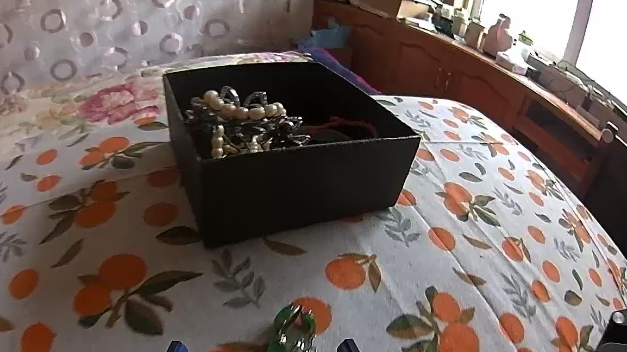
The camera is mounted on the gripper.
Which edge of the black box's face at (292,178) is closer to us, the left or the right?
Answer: left
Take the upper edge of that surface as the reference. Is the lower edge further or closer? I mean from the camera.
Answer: further
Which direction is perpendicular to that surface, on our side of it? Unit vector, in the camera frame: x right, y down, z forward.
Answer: (0.43, 0.60, -0.68)
